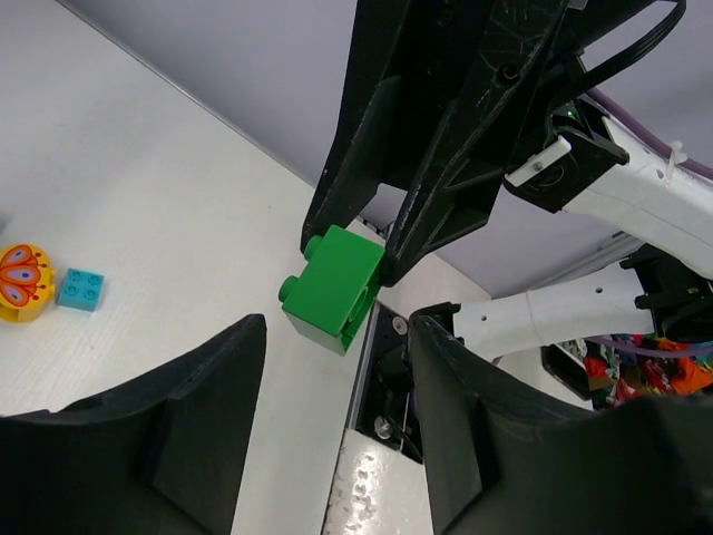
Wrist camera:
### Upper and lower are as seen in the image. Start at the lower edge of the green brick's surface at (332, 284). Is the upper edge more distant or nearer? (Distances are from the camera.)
more distant

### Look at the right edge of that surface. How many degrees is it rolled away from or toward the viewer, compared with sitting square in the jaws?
toward by 5 deg

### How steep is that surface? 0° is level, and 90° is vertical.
43 deg

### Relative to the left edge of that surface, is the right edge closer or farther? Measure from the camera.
closer

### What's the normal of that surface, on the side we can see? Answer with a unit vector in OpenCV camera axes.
(-0.09, -0.40, -0.91)

